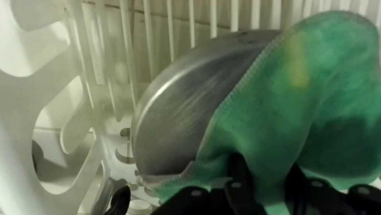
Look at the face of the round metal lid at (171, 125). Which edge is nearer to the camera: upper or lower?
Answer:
Upper
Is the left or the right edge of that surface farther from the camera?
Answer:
Left
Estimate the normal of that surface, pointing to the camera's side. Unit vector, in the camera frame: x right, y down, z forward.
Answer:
[-0.18, 0.43, -0.88]
